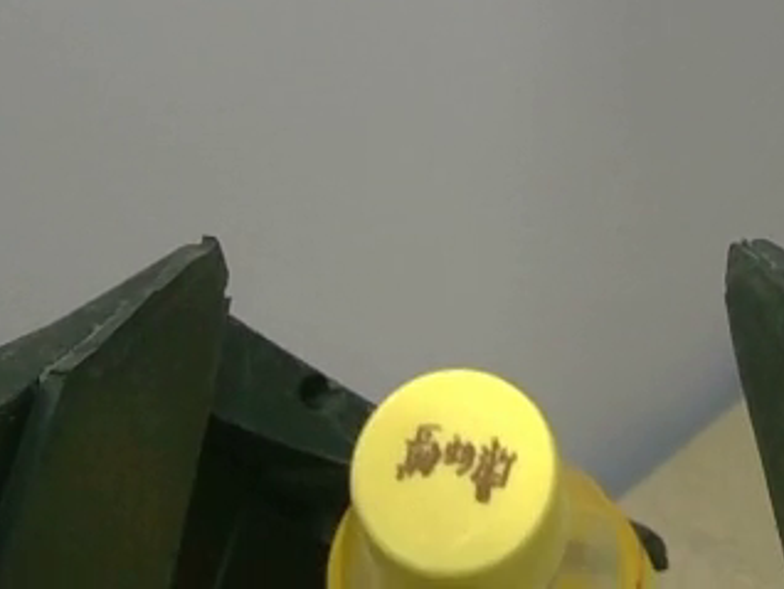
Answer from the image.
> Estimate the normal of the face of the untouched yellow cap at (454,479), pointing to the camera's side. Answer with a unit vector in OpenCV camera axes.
[-0.18, -0.36, -0.92]
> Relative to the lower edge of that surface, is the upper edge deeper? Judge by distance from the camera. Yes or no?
Yes
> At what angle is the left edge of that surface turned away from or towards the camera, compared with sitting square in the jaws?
6° away from the camera
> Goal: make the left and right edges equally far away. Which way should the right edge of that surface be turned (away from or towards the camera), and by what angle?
Turn it 8° away from the camera
